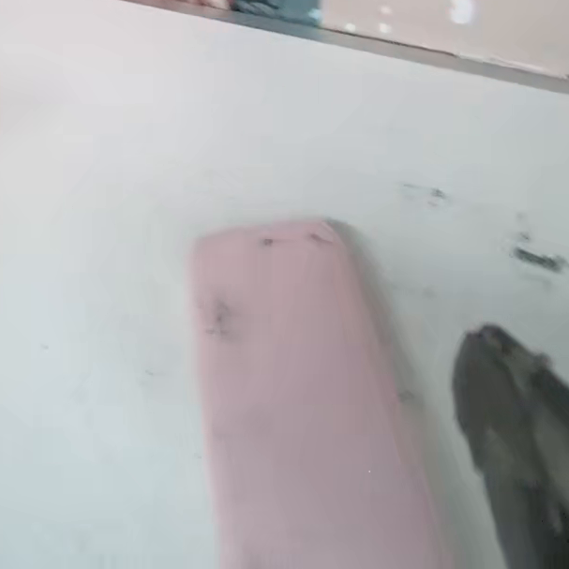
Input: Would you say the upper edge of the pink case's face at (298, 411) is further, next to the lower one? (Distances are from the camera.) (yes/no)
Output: Yes.
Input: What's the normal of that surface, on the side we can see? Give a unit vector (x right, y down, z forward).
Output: (0.02, -0.52, -0.85)
